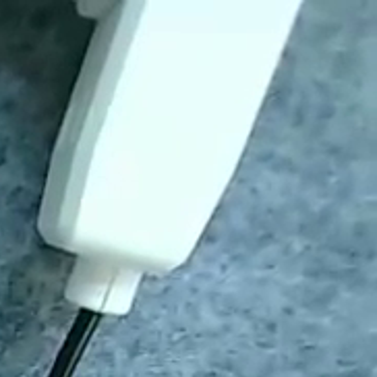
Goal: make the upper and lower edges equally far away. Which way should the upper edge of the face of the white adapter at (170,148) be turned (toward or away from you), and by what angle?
0 deg.
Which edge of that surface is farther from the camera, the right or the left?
Right.
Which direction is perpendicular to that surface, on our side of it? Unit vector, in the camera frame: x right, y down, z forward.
[0.29, 0.05, -0.96]
